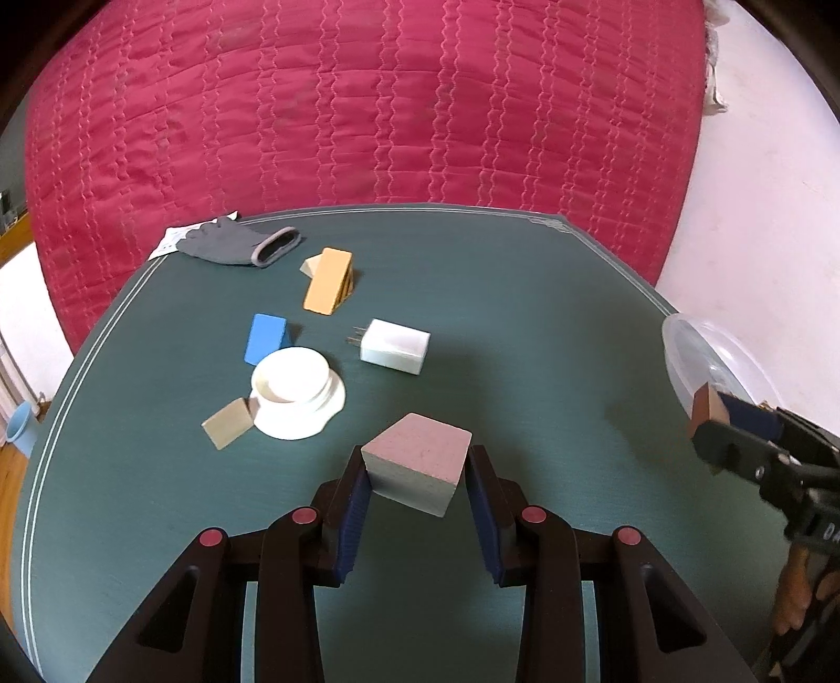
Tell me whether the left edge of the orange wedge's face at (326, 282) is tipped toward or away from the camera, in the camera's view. Away.
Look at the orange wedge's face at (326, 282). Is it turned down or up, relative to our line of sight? Up.
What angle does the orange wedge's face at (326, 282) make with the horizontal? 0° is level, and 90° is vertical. 45°.
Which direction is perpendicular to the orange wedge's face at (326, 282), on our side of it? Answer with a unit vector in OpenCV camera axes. x=-0.14, y=-0.11, z=-0.99
